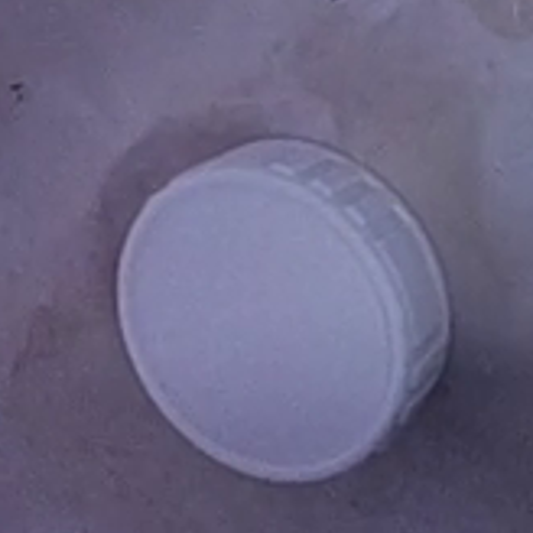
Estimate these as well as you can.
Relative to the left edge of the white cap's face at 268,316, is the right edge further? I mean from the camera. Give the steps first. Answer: Normal (right, down, forward): x=-0.41, y=0.22, z=-0.88
Result: no
